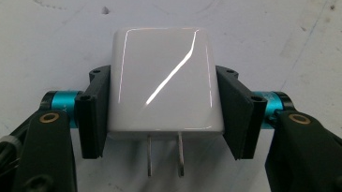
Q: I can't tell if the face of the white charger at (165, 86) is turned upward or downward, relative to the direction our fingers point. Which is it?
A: up
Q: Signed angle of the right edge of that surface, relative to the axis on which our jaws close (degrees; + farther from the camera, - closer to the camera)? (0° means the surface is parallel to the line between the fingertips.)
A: -1
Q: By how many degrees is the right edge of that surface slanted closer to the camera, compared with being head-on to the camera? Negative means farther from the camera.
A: -5
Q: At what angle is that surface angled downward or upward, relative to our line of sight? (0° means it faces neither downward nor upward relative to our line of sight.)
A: up by 19 degrees
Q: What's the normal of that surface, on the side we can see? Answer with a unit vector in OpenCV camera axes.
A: x=0.11, y=-0.28, z=-0.95
